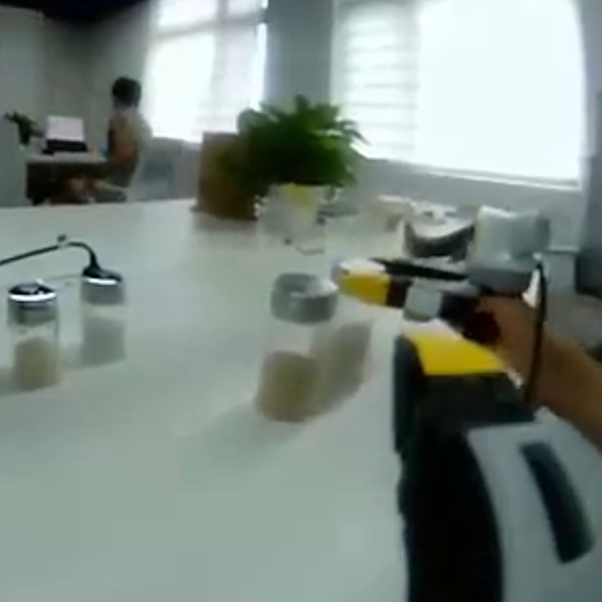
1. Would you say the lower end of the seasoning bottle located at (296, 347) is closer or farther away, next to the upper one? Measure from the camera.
Farther away
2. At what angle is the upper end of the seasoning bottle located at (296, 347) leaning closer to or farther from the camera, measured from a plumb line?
0 degrees
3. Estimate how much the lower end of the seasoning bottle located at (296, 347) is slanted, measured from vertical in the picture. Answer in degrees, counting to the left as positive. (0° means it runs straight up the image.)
9
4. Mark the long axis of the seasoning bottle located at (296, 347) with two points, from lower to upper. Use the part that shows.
(283, 419) and (307, 273)
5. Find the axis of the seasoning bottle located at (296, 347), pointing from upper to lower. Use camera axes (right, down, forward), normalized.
(-0.11, 0.93, 0.36)
